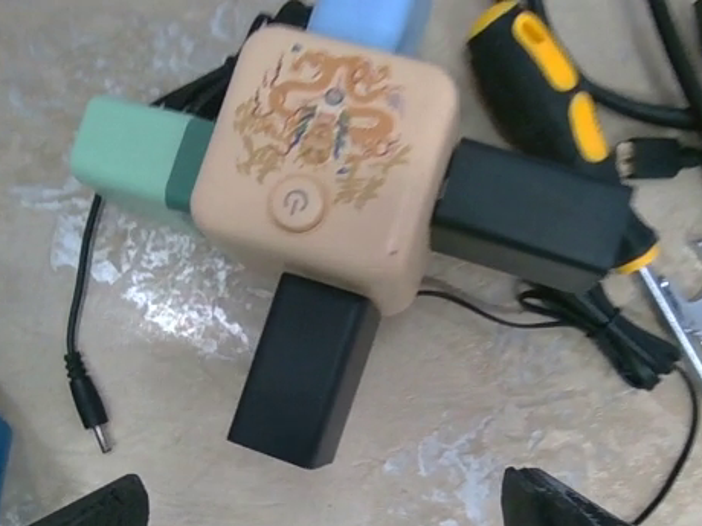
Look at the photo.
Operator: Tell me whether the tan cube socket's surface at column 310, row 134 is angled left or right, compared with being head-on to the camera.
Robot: left
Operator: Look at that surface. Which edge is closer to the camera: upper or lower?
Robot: the lower edge
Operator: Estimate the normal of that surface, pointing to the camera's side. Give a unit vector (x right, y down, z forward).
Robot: (-0.14, -0.19, -0.97)
